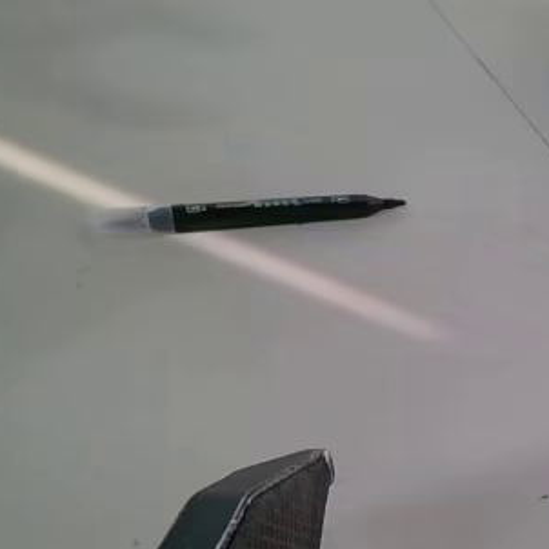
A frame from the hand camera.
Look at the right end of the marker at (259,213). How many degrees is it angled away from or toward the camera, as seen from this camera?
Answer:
6 deg away.
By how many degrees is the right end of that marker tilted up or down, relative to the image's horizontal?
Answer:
4 deg up.
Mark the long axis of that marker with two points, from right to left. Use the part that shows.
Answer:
(404,203) and (100,224)
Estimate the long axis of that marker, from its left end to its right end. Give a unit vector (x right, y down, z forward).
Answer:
(0.99, -0.12, 0.10)
